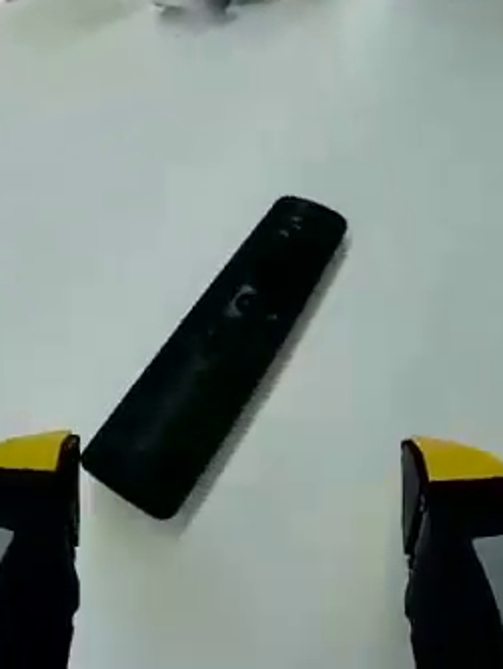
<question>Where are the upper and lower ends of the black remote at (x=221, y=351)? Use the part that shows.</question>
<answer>(x=322, y=203) and (x=116, y=493)</answer>
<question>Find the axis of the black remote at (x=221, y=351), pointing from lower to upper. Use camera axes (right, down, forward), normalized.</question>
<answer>x=0.50, y=-0.76, z=0.41</answer>
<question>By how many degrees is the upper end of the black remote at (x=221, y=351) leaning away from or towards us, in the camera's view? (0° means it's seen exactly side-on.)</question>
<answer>Away from us by 25 degrees.</answer>
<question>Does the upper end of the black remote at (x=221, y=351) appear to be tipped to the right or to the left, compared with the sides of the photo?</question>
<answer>To the right.</answer>
